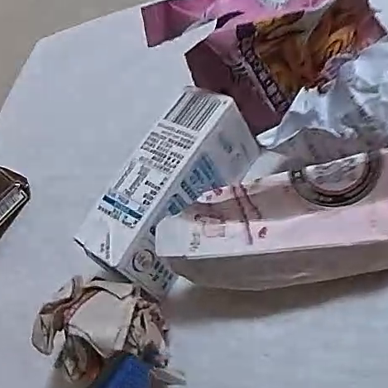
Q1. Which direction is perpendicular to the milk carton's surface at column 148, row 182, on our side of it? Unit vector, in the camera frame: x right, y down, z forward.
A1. x=-0.40, y=-0.50, z=-0.77

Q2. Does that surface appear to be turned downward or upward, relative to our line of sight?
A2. up

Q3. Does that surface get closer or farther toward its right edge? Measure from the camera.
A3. closer

